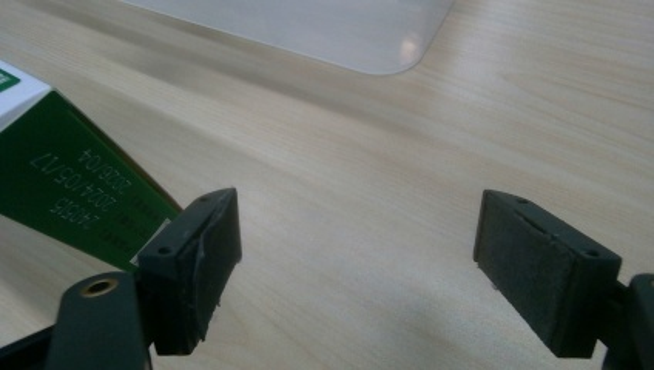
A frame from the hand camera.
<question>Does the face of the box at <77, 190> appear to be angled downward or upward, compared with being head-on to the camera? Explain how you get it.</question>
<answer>Normal (right, down, forward): (0.85, 0.40, -0.34)
Result: downward</answer>
